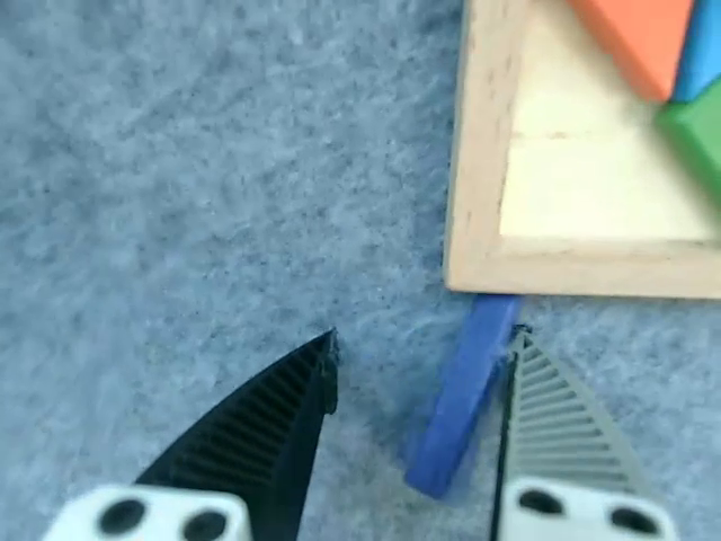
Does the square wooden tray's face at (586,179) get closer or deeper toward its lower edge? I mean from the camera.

deeper

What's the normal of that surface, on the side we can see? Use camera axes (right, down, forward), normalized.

[-0.04, 0.38, -0.92]

